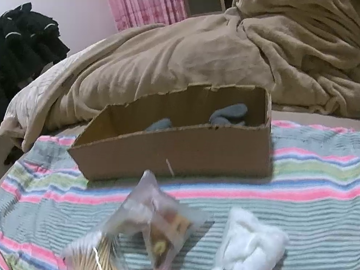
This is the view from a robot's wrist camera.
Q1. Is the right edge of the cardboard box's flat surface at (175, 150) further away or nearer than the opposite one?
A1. Nearer

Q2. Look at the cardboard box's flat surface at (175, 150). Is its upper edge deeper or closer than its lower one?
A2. Closer

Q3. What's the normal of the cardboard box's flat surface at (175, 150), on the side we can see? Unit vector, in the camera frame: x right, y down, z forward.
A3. (-0.25, 0.59, -0.77)

